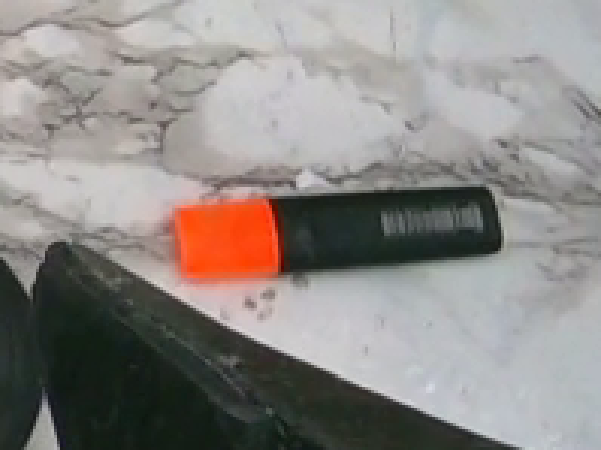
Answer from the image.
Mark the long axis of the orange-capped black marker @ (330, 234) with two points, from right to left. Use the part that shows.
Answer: (500, 220) and (177, 247)
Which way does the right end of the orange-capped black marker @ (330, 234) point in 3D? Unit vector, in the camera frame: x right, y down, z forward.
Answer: x=0.96, y=-0.10, z=0.25
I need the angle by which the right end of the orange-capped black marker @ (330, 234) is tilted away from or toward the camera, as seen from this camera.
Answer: 16° away
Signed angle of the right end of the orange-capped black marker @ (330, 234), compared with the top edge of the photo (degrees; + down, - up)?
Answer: -5
